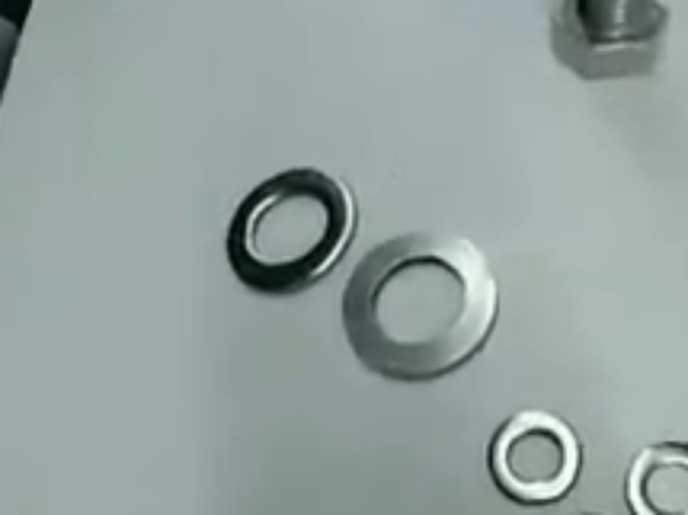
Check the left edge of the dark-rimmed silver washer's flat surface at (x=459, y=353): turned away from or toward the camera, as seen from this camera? away
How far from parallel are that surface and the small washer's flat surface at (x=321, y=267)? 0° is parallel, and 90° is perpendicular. 1°
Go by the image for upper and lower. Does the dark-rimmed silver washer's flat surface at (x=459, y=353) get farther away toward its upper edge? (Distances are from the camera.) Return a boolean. true
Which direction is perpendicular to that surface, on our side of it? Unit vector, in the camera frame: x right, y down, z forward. (-0.33, -0.50, -0.80)
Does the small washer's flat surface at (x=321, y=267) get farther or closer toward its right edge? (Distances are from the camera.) closer
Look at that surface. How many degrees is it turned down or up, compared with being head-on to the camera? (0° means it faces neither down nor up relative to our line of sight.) up by 32°
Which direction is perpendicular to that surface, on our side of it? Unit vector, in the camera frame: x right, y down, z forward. (-0.31, -0.51, -0.80)
